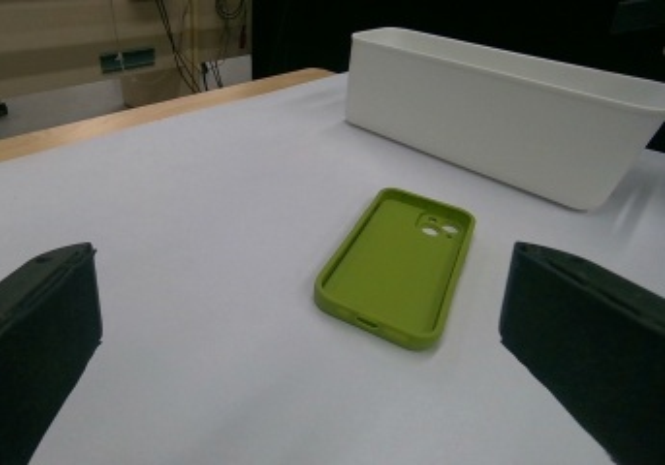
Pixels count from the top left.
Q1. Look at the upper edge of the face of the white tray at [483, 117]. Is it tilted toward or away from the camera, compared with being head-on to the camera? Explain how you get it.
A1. Normal (right, down, forward): [-0.60, 0.43, -0.68]
Result: Toward

